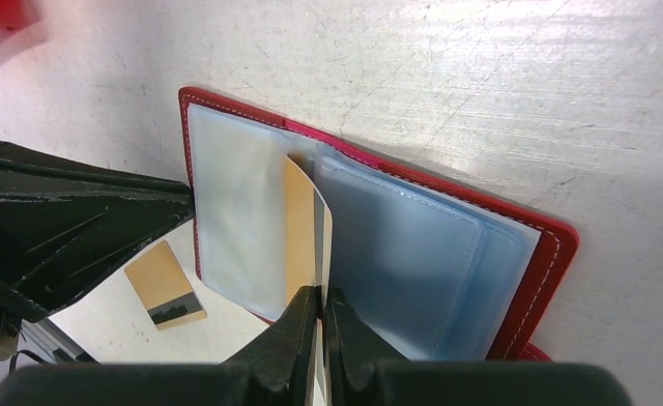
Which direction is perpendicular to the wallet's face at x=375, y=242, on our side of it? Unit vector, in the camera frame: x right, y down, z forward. (-0.58, 0.31, -0.75)
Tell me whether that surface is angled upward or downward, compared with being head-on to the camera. down
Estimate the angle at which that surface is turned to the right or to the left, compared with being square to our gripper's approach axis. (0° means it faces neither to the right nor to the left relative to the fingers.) left by 38°
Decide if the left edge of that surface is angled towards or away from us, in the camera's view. away
